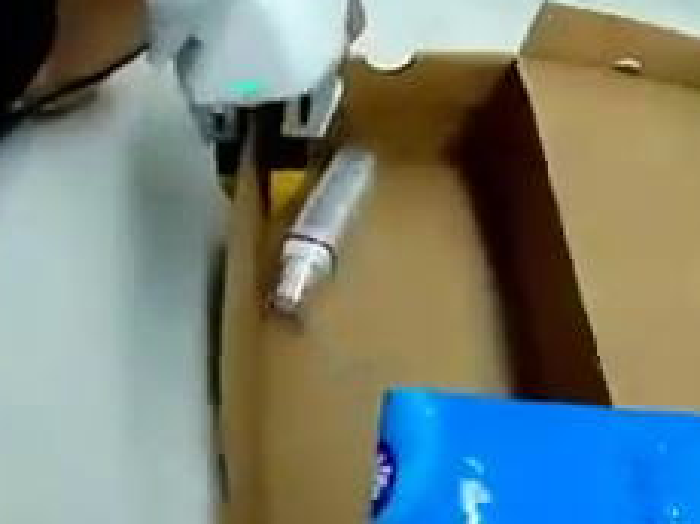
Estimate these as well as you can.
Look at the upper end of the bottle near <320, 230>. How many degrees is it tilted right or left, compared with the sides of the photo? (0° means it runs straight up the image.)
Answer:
26 deg right
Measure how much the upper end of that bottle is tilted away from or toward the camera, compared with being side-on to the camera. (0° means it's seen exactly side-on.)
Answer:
31 deg away
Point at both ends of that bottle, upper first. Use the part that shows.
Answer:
<361, 149> and <282, 312>
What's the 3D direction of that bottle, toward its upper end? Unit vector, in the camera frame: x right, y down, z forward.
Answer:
[0.34, -0.81, 0.48]
